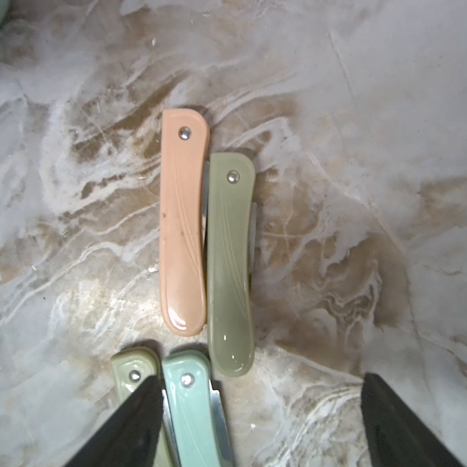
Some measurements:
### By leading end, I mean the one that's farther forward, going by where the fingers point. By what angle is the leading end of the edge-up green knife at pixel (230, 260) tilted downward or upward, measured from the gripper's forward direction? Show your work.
Ends: upper (231, 152); lower (230, 377)
Axis, lower to upper (right, down, forward): [0.00, -1.00, -0.04]
Fingers: [0.10, -0.46, 0.88]
Result: upward by 65 degrees

